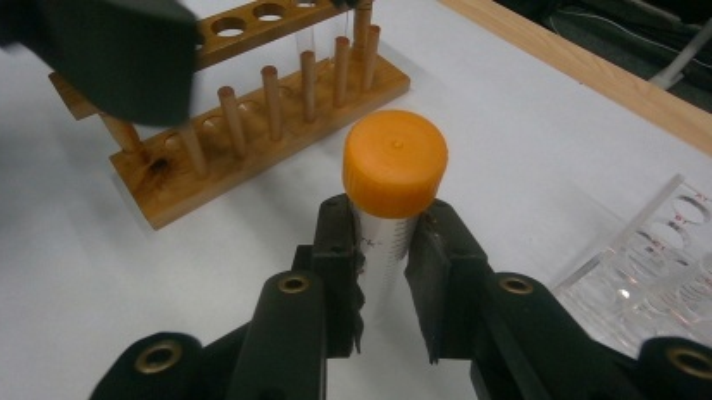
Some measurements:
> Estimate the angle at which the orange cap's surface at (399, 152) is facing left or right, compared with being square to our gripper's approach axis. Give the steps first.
Normal (right, down, forward): x=0.01, y=-0.45, z=-0.89
Fingers: x=-0.03, y=-0.29, z=0.96
Result: left by 2°
